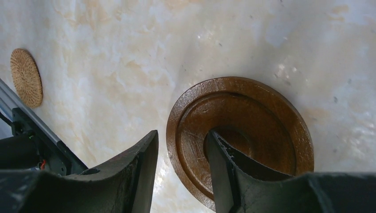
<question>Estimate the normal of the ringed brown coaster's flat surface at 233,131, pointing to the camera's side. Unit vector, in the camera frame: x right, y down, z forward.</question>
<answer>x=-0.54, y=0.14, z=-0.83</answer>
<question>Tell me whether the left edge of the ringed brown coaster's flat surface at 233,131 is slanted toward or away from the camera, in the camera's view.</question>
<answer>away</answer>
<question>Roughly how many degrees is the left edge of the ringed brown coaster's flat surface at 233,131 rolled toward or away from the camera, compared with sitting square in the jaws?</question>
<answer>33 degrees away</answer>
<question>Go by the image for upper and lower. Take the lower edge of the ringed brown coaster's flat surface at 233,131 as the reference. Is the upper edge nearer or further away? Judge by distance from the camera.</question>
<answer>nearer</answer>
